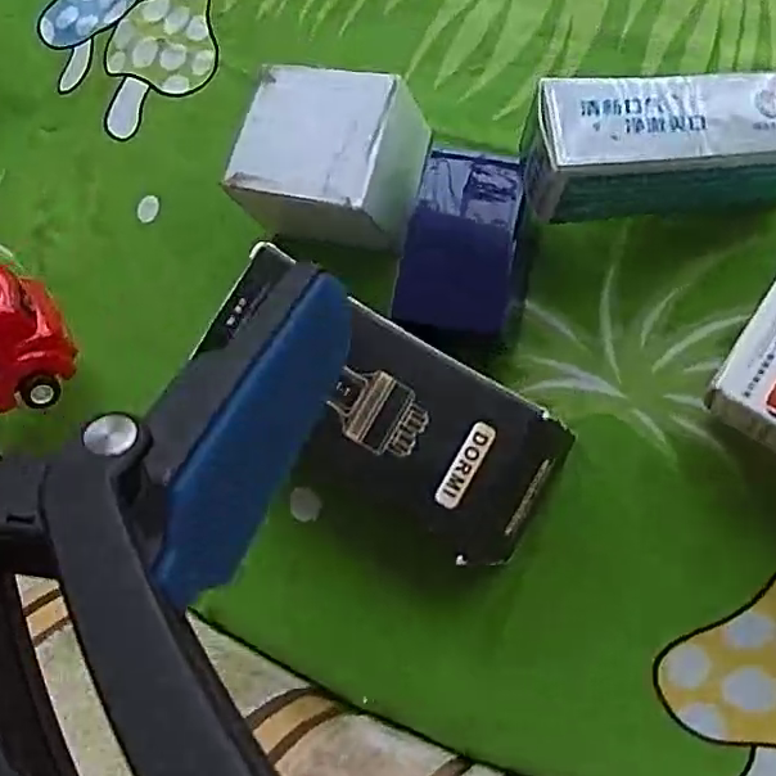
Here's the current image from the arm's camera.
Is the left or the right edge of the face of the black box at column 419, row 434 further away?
The left edge
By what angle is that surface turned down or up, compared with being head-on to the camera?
Up by 7°
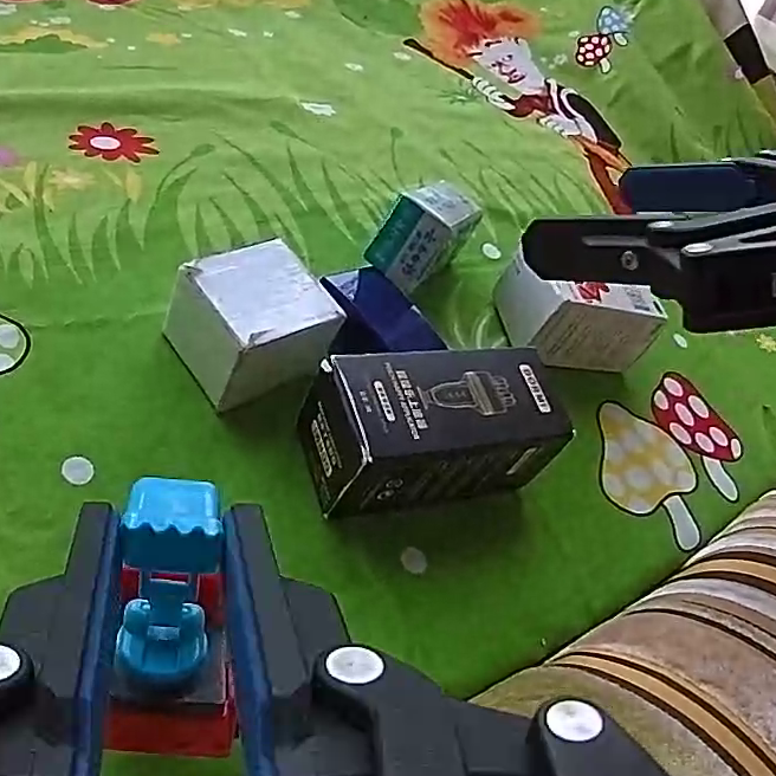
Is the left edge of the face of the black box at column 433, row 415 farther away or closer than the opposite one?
Closer
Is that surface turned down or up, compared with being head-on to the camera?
Up
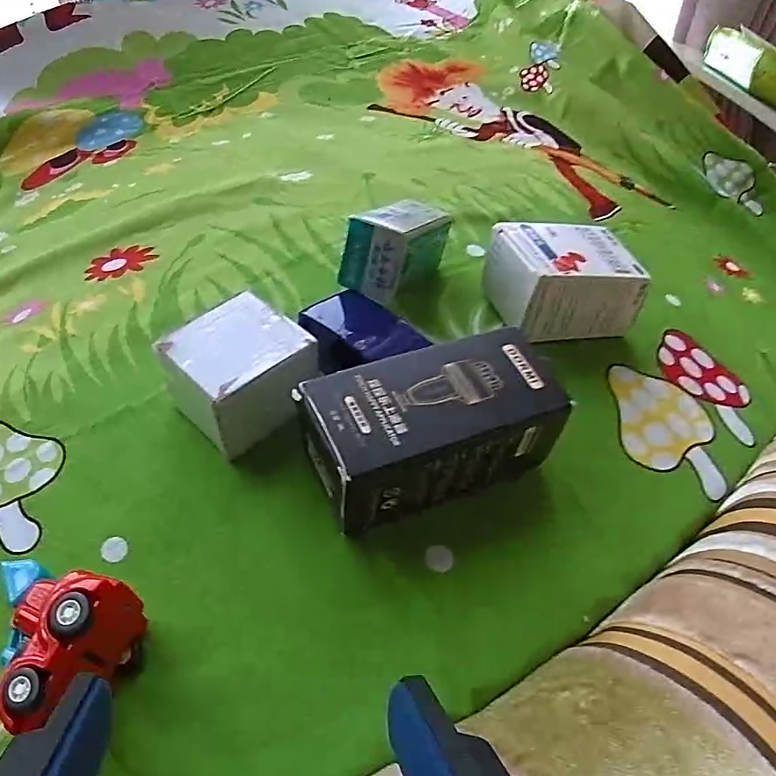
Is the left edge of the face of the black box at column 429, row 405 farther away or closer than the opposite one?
Closer
